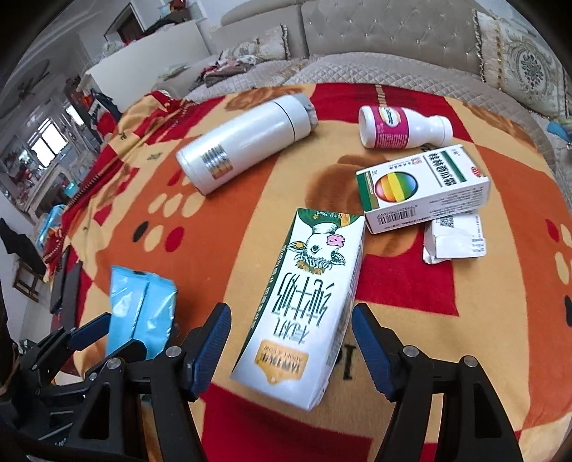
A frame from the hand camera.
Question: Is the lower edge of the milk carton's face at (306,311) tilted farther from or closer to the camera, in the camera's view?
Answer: Closer to the camera

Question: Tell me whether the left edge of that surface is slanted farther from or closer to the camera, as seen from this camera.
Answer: Farther from the camera

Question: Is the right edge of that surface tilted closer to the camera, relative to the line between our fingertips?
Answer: Yes

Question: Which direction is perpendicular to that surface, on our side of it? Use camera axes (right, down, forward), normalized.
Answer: [-0.25, -0.57, -0.78]

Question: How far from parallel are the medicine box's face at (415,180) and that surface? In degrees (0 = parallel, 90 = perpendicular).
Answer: 19°

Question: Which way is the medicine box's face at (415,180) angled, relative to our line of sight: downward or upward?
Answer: Upward

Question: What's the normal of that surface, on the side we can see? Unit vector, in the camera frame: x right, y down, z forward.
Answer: [-0.53, -0.58, -0.62]

